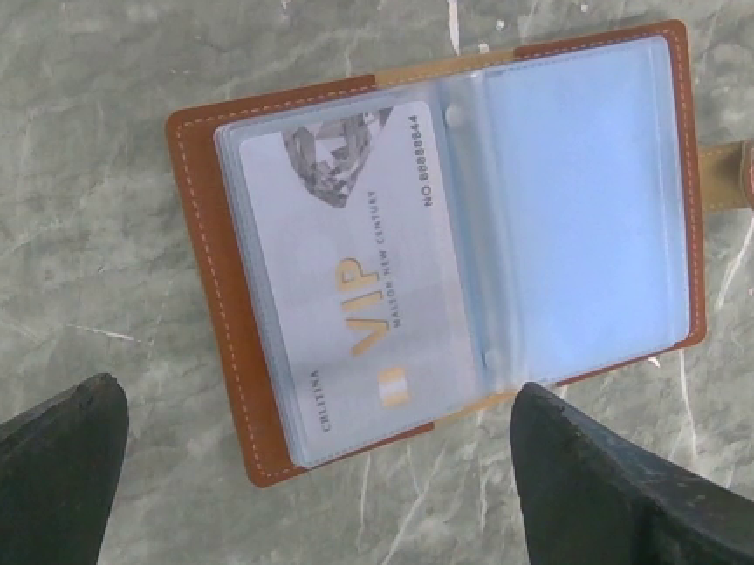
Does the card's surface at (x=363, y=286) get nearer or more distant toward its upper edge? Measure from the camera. Nearer.
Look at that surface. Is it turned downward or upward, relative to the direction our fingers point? Up.
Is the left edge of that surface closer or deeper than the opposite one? Closer.
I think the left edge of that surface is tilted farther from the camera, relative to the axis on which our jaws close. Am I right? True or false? False.
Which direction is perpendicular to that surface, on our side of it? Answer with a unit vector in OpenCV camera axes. x=0.40, y=0.15, z=-0.90
